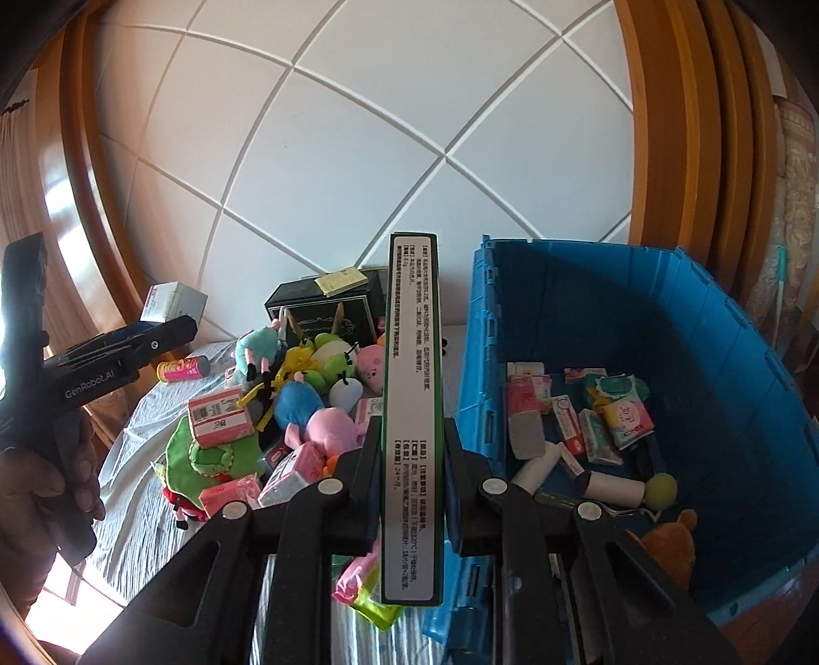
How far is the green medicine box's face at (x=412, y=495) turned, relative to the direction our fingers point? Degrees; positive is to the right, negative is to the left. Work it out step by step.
Normal (right, down, forward): (0.04, -0.47, -0.88)
Fingers: (0.00, -0.21, 0.98)
Result: 3

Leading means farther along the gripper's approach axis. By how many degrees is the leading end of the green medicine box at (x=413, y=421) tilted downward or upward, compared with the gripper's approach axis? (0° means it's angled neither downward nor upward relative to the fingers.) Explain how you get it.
Ends: upper (x=417, y=232); lower (x=408, y=606)
Axis, lower to upper (right, down, forward): (0.03, -0.89, 0.45)
Fingers: (0.00, -0.21, 0.98)
Result: 51 degrees up.

